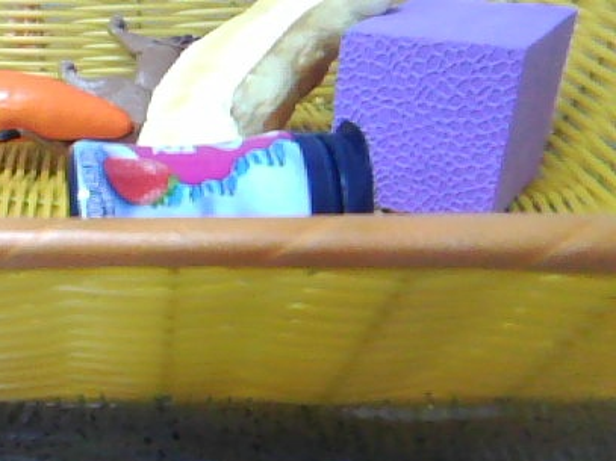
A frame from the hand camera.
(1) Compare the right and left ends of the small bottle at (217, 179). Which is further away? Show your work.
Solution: Ends: right (374, 174); left (68, 184)
Axis, left to right (right, down, forward): [0.96, -0.02, 0.28]
Result: the right end
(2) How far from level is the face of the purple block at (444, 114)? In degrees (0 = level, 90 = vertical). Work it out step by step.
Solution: Normal (right, down, forward): [-0.42, 0.35, -0.83]
Up: [0.13, -0.85, -0.50]
Result: 86°
